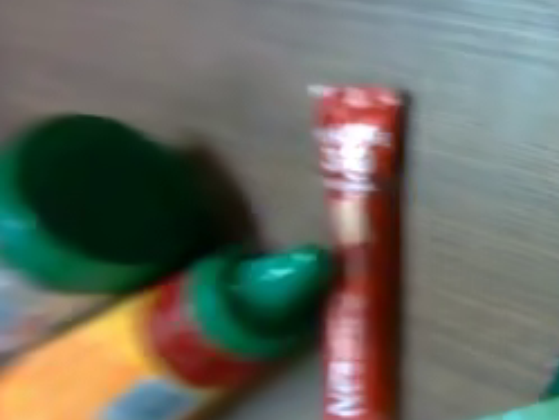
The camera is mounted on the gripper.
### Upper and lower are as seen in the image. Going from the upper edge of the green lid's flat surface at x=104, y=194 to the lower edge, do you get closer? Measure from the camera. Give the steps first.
Normal (right, down, forward): [0.50, -0.41, -0.76]
Result: yes

